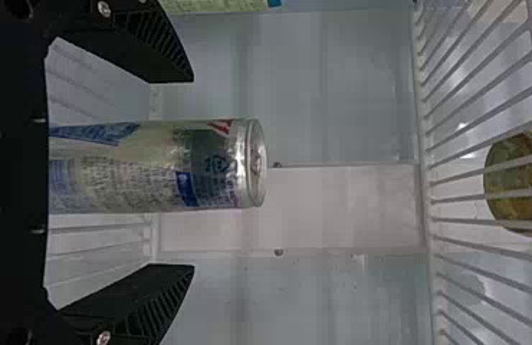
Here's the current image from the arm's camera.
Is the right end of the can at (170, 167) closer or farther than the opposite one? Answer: closer
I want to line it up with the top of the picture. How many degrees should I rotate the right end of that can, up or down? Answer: turn it down by 1°
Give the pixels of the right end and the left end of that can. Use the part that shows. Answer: (266, 165) and (47, 168)
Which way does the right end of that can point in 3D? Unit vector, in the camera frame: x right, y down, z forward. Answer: (0.99, -0.01, -0.10)
